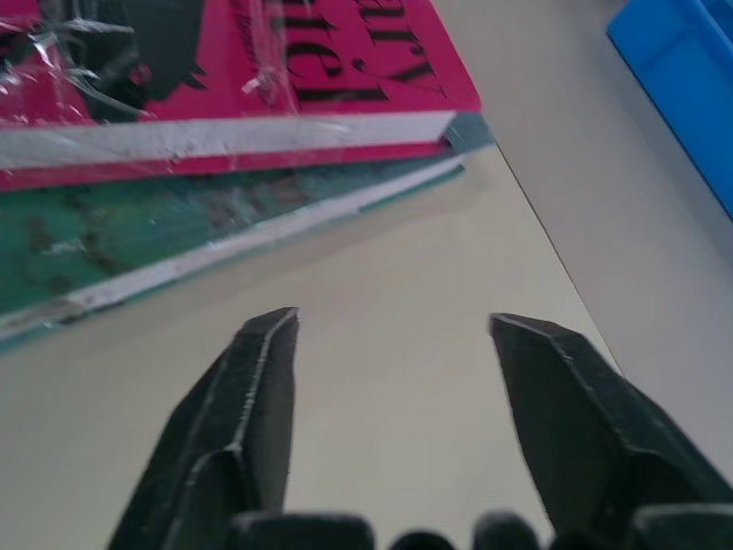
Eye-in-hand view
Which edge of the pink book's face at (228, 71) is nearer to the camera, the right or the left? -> left
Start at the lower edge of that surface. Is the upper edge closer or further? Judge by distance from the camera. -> further
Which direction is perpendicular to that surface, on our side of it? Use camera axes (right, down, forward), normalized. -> x=0.36, y=-0.42, z=-0.83
